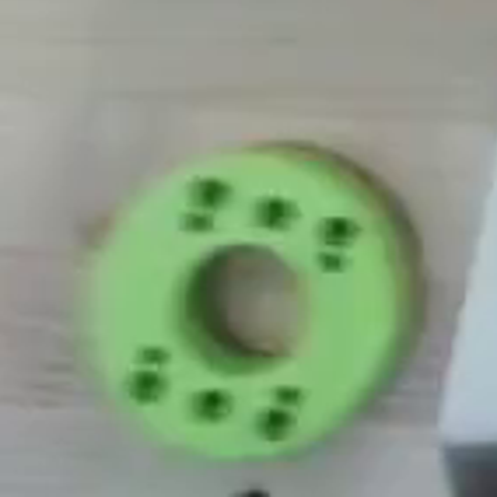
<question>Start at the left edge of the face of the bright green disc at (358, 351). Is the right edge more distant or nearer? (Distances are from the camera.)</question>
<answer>Nearer.</answer>
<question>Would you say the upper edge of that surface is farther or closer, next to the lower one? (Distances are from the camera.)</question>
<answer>Closer.</answer>
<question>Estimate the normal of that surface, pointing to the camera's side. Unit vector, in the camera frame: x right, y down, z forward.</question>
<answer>x=-0.35, y=0.21, z=-0.91</answer>
